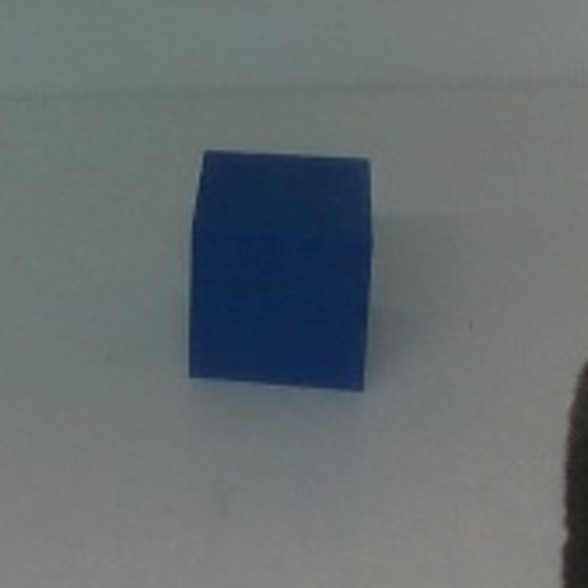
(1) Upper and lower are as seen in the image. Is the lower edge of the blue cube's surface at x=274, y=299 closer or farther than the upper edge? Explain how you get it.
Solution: Normal (right, down, forward): [-0.08, 0.51, -0.86]
Result: Farther
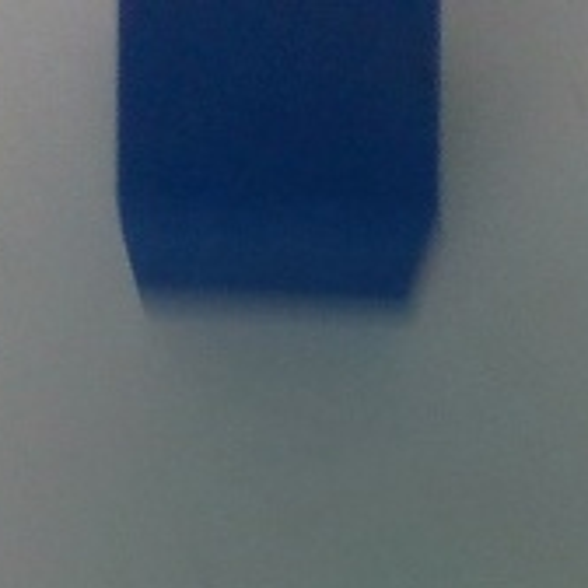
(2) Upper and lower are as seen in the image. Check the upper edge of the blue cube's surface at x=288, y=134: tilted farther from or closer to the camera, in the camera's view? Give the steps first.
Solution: Normal (right, down, forward): [0.01, -0.19, -0.98]
Result: Farther
